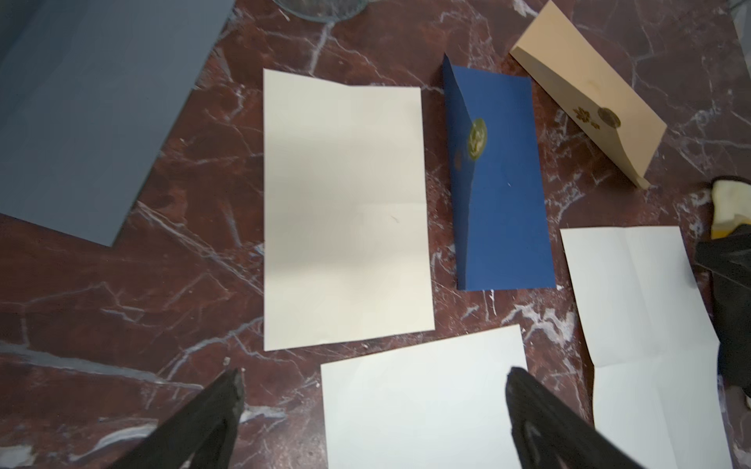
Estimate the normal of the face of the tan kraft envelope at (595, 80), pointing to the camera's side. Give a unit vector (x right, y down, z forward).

x=0.24, y=-0.15, z=-0.96

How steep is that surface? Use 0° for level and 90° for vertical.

0 deg

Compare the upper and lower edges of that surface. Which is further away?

the upper edge

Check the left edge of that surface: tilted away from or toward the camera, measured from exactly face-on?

toward the camera

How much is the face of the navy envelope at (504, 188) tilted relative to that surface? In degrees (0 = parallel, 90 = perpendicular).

1 deg

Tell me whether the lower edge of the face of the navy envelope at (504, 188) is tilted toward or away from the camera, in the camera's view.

toward the camera

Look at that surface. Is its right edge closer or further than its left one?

further

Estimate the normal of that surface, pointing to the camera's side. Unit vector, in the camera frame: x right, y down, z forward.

x=0.23, y=-0.16, z=-0.96

